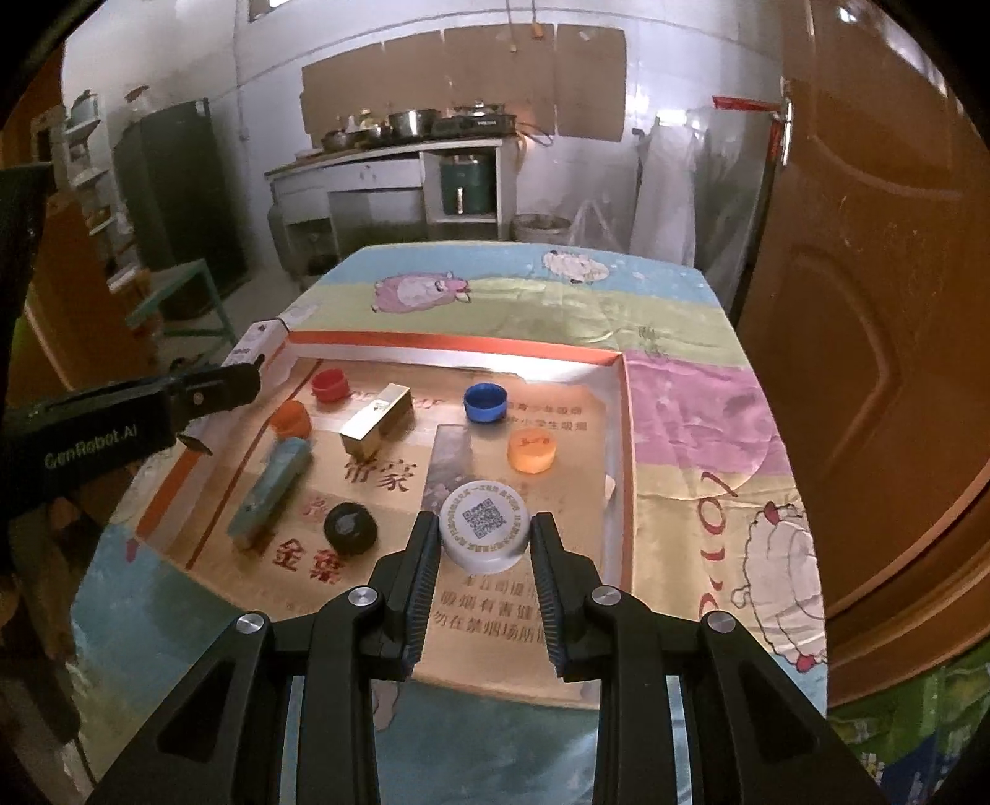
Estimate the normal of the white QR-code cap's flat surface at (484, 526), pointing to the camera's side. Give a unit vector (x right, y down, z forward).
[-0.03, -0.64, -0.77]

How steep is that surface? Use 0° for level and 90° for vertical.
7°.

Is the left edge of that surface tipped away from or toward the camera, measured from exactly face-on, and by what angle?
3° away.

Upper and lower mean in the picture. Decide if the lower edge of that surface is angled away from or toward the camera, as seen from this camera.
Toward.

